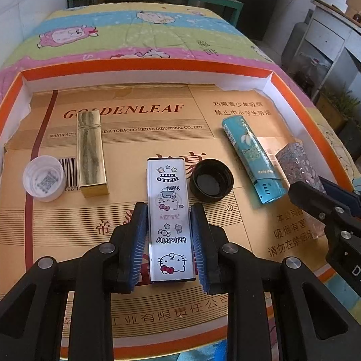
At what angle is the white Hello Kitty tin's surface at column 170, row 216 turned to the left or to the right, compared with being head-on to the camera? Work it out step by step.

Normal (right, down, forward): (0.13, -0.41, -0.90)
Result: 5 degrees right.

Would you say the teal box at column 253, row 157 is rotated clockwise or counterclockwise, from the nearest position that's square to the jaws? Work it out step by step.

Ends: upper column 229, row 115; lower column 275, row 200
Axis, lower to upper (right, down, forward): (-0.32, -0.88, 0.36)
Fingers: (-0.06, -0.38, 0.92)
Result: CCW.

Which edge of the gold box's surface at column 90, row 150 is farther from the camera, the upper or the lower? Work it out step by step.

Normal (right, down, forward): (0.24, -0.42, -0.88)
Result: Upper.

